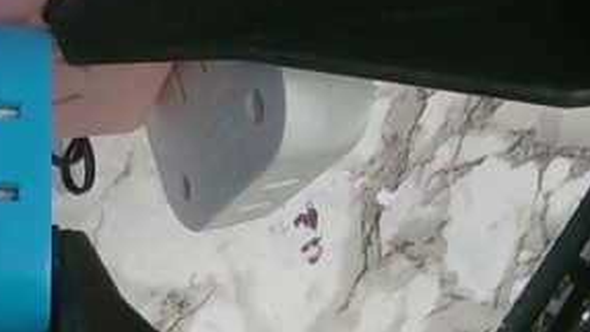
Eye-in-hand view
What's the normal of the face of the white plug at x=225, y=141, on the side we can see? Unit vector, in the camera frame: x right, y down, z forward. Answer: x=-0.80, y=0.24, z=-0.55
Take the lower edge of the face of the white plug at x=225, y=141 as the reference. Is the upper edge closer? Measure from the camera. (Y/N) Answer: Y
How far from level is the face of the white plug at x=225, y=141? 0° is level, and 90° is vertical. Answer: 88 degrees.
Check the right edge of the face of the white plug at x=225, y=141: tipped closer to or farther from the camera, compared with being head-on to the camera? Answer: Closer.
